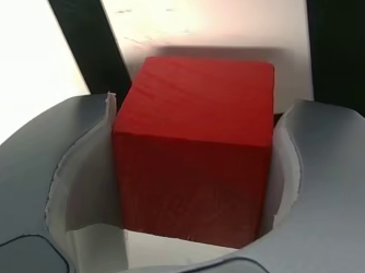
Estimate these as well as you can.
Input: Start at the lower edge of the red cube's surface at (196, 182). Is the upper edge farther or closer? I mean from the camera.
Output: closer
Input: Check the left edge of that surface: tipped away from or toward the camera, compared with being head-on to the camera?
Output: away from the camera
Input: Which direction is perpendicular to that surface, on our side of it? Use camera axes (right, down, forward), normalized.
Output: (-0.15, 0.54, -0.83)
